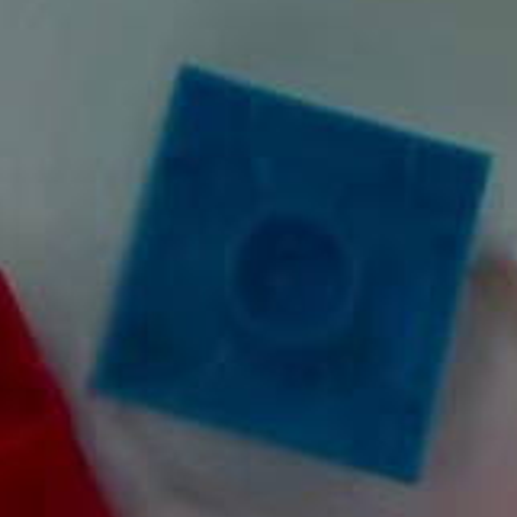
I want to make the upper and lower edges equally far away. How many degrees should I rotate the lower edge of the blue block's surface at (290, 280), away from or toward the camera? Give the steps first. Normal (right, down, forward): (0.14, -0.07, -0.99)
Result: Turn it away from the camera by 4°.
